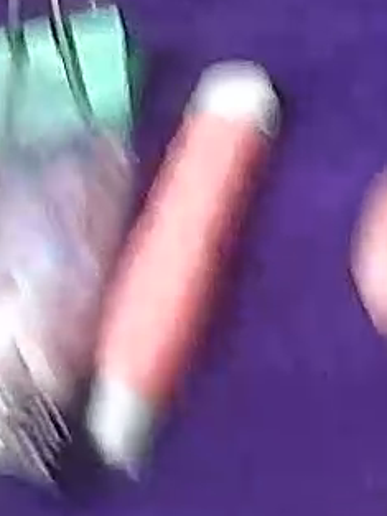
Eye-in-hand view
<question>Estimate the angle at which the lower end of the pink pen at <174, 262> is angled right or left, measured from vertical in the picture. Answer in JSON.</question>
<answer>{"direction": "left", "degrees": 20}</answer>
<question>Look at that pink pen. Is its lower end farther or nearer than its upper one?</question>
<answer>Nearer</answer>
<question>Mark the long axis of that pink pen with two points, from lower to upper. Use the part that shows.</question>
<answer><108, 465> and <253, 63></answer>
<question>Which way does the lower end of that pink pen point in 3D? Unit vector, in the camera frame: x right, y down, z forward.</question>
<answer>x=-0.29, y=0.80, z=-0.52</answer>
